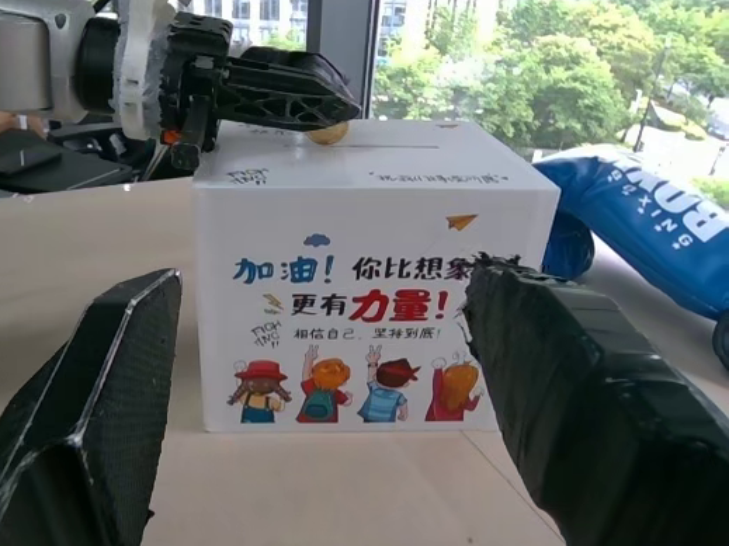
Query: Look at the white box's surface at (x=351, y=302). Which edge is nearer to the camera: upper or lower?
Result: the upper edge
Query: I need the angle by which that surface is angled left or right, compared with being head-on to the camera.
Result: right by 3 degrees
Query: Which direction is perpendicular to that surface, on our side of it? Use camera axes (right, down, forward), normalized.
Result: [0.06, 0.42, -0.90]
